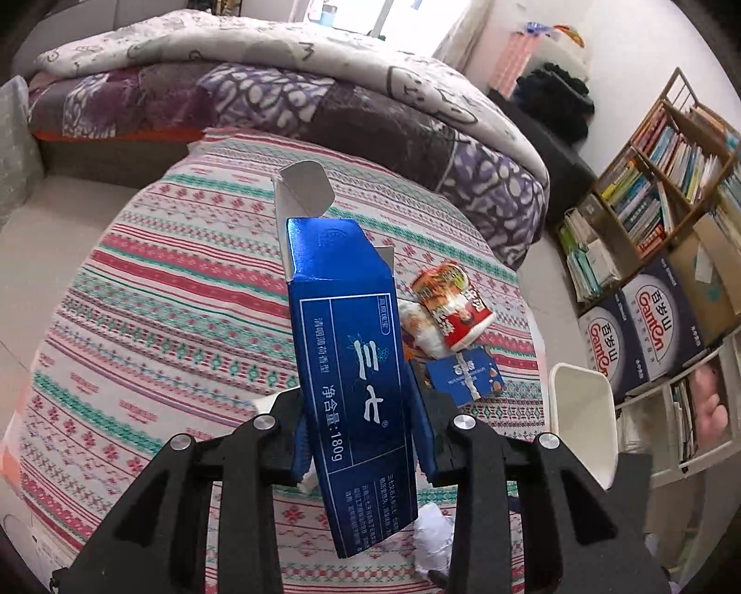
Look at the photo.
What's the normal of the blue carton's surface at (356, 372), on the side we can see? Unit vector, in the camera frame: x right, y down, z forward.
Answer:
[0.49, -0.09, -0.87]
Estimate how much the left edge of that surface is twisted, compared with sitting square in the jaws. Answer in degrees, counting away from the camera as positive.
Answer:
-27
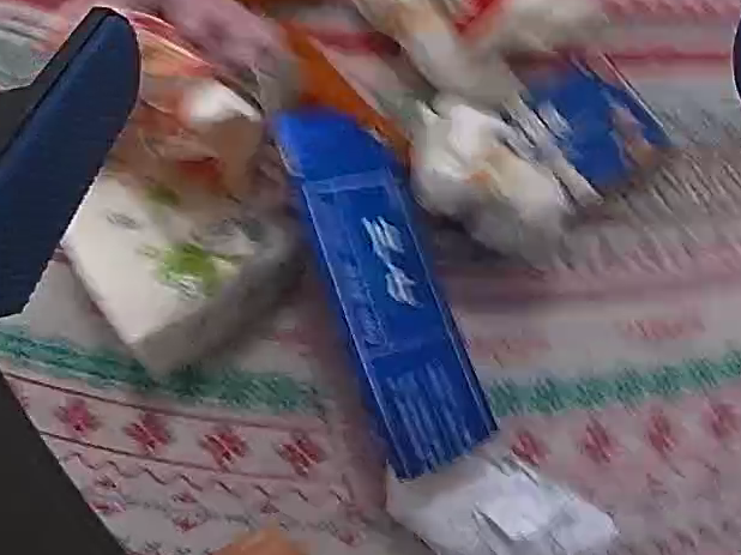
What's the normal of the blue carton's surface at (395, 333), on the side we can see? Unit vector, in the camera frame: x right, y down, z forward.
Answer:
[0.41, -0.19, -0.89]
